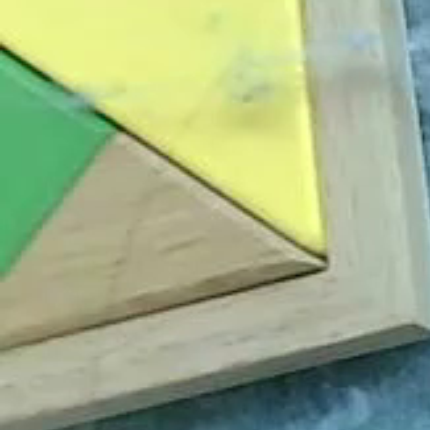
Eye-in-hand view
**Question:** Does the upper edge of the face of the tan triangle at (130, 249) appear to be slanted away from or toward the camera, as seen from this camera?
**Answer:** Away

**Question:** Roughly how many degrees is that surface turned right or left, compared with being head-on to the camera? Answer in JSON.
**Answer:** {"direction": "left", "degrees": 35}

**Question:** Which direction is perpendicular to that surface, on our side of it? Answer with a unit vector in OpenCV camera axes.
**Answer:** x=-0.52, y=-0.22, z=-0.82

